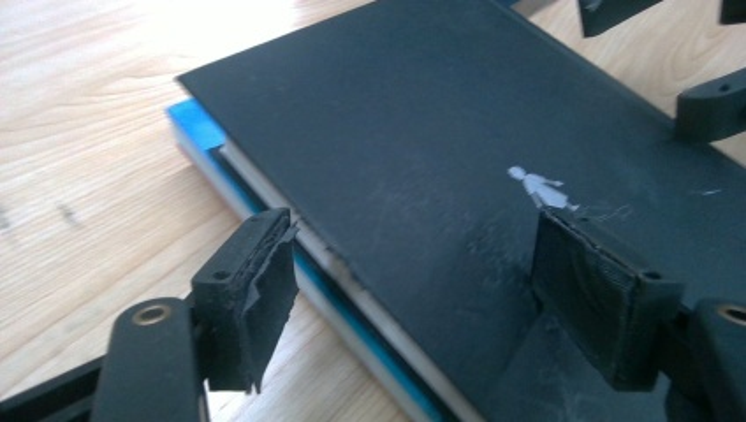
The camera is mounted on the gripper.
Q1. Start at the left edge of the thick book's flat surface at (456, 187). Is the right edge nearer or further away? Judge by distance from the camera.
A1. further away

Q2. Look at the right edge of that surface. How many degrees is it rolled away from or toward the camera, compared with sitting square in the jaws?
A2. away by 5°

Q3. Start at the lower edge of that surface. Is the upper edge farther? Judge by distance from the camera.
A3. yes

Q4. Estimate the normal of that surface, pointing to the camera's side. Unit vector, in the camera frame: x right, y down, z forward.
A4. x=0.09, y=-0.48, z=-0.87

